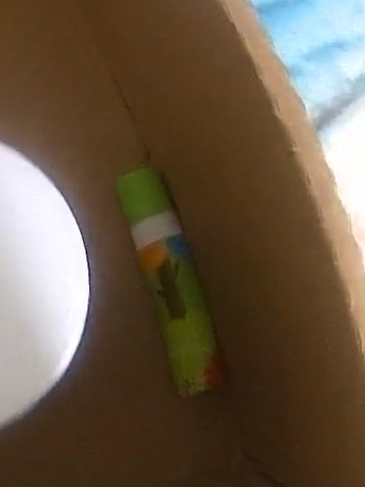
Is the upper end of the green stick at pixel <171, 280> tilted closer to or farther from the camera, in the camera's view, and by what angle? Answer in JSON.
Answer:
{"direction": "farther", "degrees": 4}
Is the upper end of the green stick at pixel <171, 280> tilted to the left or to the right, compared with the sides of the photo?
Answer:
left
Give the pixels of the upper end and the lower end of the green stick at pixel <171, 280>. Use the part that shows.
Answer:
<133, 169> and <201, 394>
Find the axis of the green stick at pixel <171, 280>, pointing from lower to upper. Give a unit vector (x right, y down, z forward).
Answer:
(-0.33, -0.94, 0.12)
